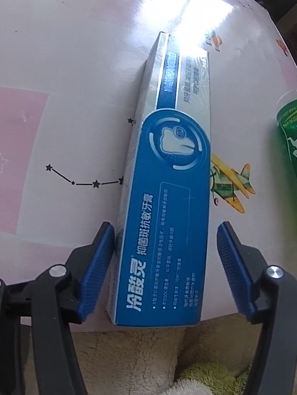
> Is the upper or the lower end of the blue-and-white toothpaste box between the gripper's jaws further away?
Upper
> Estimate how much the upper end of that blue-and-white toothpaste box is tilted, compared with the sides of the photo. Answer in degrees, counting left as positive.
-6
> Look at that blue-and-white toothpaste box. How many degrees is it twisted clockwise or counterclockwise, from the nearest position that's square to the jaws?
7° clockwise
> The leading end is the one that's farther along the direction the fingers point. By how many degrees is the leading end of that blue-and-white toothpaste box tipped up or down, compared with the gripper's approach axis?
54° up
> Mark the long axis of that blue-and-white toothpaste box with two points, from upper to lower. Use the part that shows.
x=181, y=33 and x=153, y=329
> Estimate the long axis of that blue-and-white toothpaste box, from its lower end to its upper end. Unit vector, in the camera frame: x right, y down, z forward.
x=0.12, y=-0.96, z=0.25
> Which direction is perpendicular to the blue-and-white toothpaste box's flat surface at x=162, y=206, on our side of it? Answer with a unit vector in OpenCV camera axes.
x=0.29, y=-0.21, z=-0.94
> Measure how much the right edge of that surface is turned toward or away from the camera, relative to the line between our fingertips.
19° away
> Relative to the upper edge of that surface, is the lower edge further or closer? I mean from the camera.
Closer
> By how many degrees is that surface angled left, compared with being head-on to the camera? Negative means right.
-20
